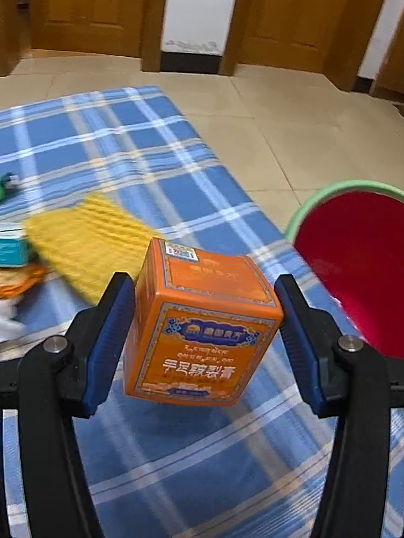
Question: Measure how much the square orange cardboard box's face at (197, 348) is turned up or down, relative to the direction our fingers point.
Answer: 2 degrees down

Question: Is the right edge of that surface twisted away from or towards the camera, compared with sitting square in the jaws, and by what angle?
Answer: 6 degrees away

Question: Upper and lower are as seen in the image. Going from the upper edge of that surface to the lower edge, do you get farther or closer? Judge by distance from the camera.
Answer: farther

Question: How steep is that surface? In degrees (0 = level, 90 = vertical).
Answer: 63 degrees

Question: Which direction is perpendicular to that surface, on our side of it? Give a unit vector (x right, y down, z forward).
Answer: (0.10, 0.50, -0.86)

